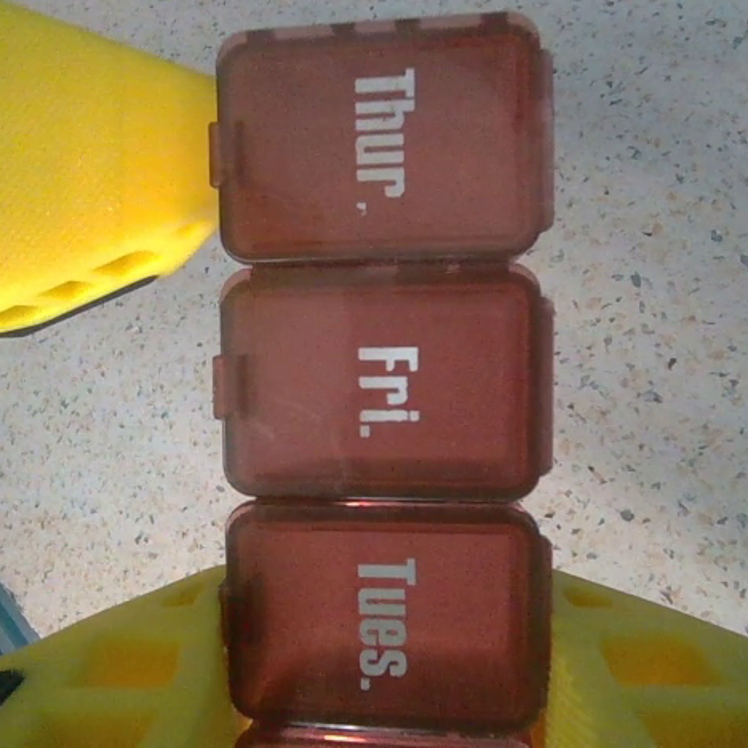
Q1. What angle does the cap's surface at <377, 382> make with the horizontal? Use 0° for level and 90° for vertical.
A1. 23°

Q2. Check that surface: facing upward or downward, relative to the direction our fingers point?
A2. up

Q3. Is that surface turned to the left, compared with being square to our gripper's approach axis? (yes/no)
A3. yes

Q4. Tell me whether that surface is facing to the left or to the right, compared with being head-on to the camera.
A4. left

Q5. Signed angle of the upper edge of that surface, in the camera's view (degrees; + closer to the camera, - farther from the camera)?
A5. 3

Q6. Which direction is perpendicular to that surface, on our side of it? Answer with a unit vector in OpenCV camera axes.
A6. x=-0.16, y=0.04, z=-0.99

